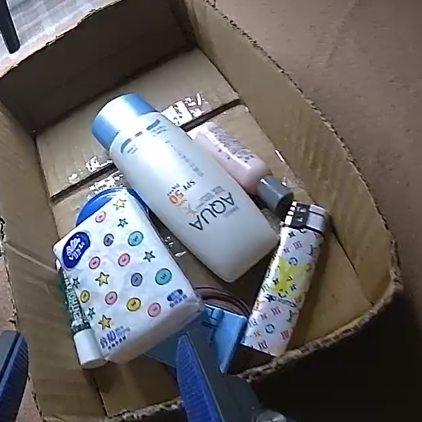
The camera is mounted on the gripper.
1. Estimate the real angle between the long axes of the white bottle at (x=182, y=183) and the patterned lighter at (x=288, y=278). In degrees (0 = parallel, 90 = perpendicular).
60°
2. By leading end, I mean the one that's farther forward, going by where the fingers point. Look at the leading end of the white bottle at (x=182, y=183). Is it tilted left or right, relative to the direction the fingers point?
left
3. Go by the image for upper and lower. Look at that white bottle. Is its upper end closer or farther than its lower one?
farther
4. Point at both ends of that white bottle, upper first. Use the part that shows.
(x=105, y=104) and (x=255, y=266)
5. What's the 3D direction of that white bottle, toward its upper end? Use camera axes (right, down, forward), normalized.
x=-0.61, y=-0.67, z=0.43
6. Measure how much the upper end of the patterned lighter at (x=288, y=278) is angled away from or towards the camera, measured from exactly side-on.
18° away from the camera
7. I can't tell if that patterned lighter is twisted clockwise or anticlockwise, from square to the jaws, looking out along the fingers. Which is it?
clockwise
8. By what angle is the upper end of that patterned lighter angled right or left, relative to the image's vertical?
20° right
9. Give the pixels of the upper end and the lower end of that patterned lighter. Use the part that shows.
(x=313, y=204) and (x=258, y=350)
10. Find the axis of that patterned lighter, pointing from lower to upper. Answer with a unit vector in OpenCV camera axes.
x=0.38, y=-0.85, z=0.36
